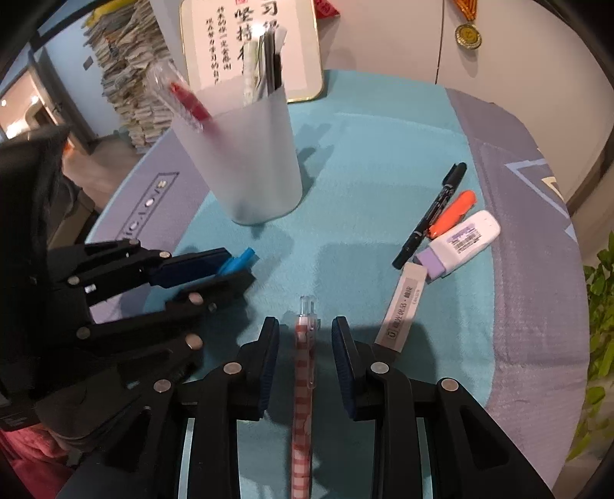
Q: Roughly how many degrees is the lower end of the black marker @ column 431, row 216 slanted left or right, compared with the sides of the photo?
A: 32° left
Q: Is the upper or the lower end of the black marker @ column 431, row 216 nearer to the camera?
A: the lower end
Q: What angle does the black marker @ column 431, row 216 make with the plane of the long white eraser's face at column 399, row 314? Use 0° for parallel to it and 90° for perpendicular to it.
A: 1°
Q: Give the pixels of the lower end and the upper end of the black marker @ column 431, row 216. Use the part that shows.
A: column 395, row 268 and column 463, row 161
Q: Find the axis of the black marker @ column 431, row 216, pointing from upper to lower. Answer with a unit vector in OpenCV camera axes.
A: [-0.66, 0.70, -0.26]
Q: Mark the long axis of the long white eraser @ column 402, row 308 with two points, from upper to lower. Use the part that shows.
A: column 416, row 263 and column 385, row 351
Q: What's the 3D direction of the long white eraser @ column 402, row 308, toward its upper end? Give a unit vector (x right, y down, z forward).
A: [0.45, -0.81, 0.38]
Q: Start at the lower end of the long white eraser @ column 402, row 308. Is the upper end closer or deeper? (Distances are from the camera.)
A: deeper
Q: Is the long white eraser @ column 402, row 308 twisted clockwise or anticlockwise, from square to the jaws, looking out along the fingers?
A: clockwise
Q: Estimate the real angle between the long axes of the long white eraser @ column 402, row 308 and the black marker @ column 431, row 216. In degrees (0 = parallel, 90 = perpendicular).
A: 15°
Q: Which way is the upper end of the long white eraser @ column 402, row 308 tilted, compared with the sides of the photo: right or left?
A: right
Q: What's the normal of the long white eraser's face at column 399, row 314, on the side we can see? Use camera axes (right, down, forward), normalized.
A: [-0.29, -0.54, -0.79]
